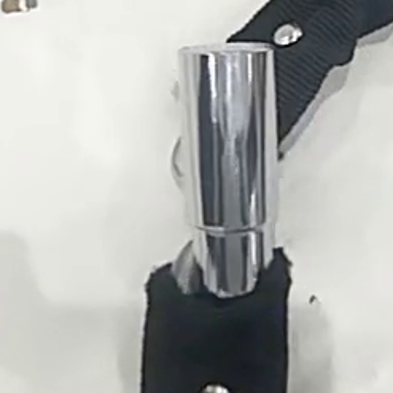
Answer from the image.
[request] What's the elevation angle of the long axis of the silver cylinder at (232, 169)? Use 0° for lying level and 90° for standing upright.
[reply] 23 degrees
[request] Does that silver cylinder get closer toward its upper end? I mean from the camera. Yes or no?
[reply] yes
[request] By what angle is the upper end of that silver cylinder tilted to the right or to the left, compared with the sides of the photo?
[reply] right by 2 degrees
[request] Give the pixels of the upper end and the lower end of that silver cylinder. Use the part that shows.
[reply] (236, 44) and (228, 295)
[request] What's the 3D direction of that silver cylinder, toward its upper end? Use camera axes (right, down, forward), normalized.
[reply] (0.03, -0.98, -0.19)
